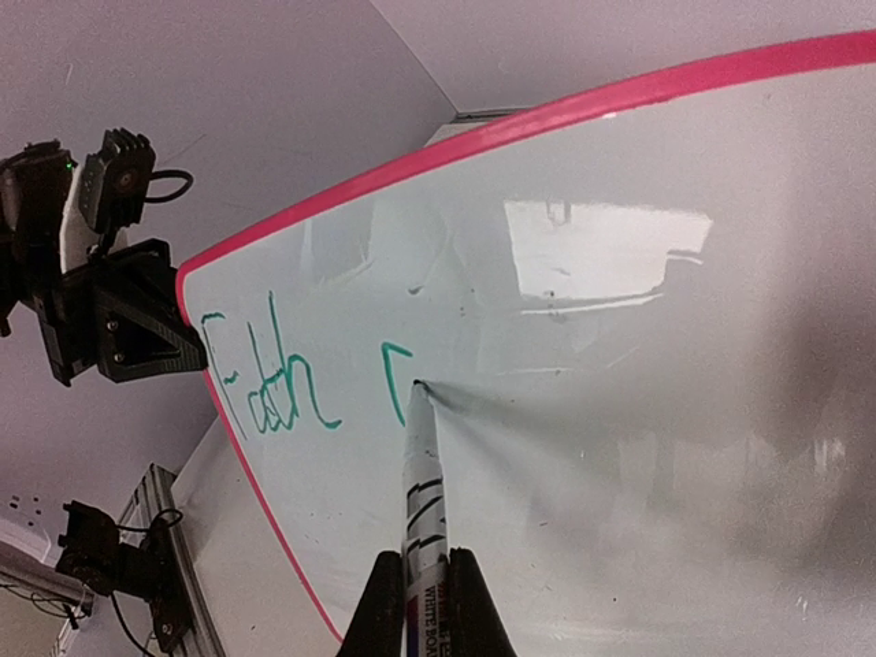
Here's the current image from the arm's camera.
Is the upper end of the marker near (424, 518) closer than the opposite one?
no
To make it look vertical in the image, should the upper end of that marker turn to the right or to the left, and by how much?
turn it right by 2°
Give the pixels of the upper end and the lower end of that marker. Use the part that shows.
(420, 381) and (429, 656)
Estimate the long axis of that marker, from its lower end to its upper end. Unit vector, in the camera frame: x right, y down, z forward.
x=-0.05, y=-0.43, z=0.90
